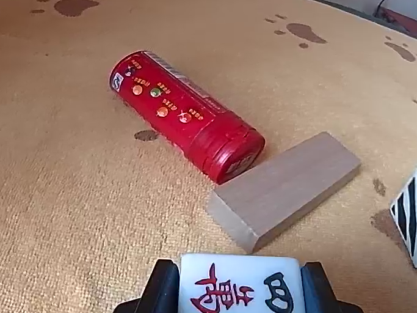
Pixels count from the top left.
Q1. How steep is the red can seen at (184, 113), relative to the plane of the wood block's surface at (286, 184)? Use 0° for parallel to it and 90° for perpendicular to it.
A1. 2°

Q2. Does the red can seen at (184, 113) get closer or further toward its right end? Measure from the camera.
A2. closer

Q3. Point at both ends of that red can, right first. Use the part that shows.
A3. (248, 168) and (120, 59)

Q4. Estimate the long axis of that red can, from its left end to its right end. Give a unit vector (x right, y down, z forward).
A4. x=0.68, y=0.60, z=-0.43

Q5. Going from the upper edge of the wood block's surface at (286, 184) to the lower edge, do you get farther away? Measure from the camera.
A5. no

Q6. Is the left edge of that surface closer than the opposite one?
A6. yes

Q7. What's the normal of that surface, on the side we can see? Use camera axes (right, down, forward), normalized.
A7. x=0.23, y=-0.68, z=-0.69

